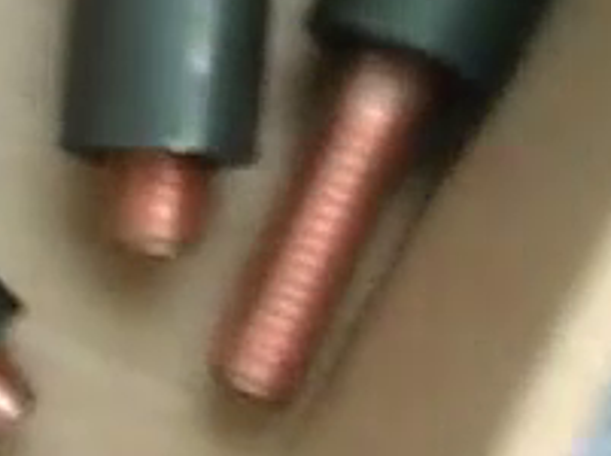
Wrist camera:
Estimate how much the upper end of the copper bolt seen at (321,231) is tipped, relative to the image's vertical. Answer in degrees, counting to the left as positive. -25
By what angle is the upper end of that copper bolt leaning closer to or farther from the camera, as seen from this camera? Farther by 2 deg.
